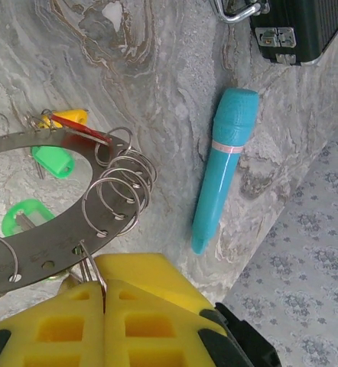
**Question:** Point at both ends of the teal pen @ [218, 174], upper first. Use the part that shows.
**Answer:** [241, 88] and [197, 254]

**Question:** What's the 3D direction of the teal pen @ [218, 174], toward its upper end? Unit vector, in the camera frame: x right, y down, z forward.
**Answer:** [0.15, -0.87, -0.47]

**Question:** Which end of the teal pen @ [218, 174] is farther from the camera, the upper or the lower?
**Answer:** Lower.

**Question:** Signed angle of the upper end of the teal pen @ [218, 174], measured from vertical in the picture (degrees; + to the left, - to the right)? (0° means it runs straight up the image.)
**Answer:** -15

